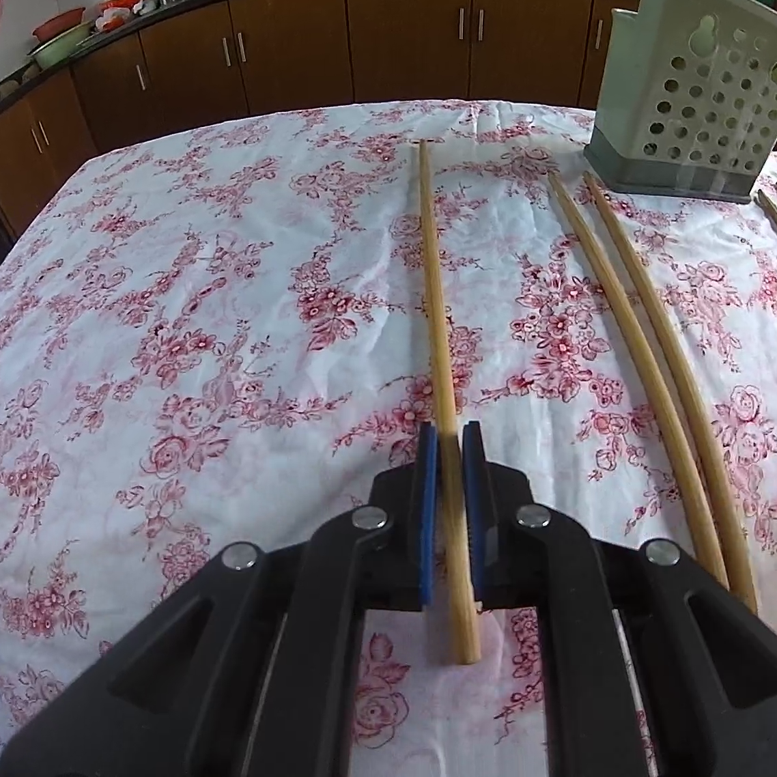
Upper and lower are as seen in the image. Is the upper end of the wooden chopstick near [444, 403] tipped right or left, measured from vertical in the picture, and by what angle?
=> 5° left
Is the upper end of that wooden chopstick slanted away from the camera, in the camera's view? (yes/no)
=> Yes
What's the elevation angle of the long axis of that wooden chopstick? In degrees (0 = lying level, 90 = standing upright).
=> 1°
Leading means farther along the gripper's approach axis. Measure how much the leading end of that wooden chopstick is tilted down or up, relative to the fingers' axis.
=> 36° up
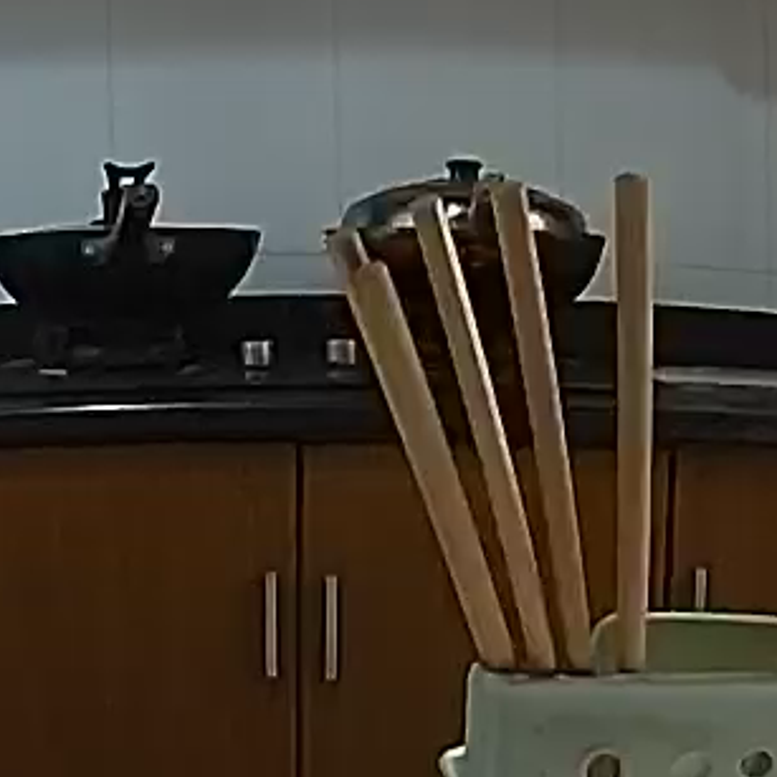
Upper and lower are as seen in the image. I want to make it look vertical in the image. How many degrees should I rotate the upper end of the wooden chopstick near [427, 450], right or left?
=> Turn it 19° right
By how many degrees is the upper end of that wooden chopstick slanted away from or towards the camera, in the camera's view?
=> 30° towards
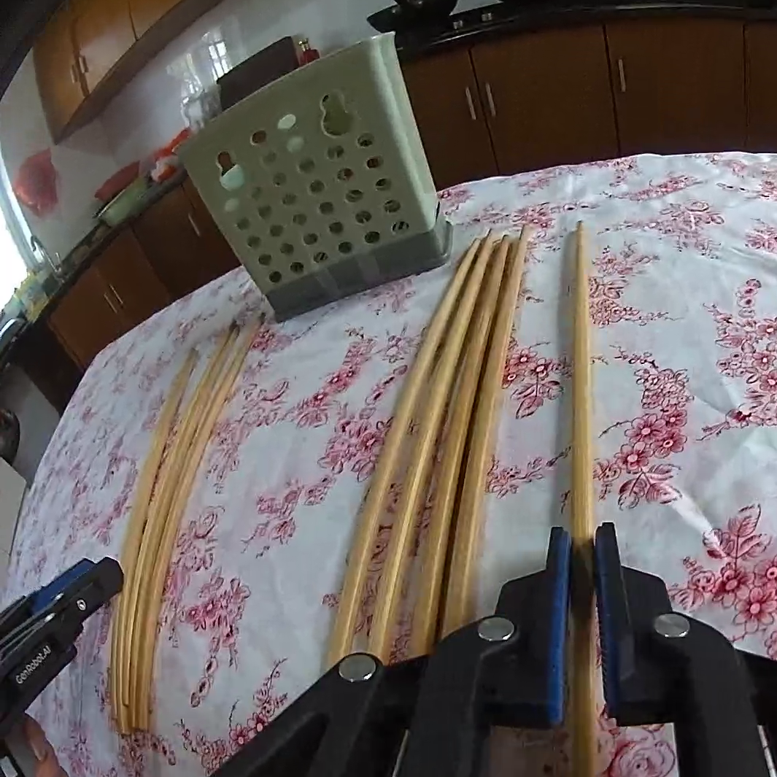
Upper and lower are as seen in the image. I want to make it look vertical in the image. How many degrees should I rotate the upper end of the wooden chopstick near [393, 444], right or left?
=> Turn it 19° left
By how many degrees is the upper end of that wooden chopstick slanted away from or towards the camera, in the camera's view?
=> 38° away
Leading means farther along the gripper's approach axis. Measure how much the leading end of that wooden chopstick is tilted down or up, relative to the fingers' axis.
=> 39° up
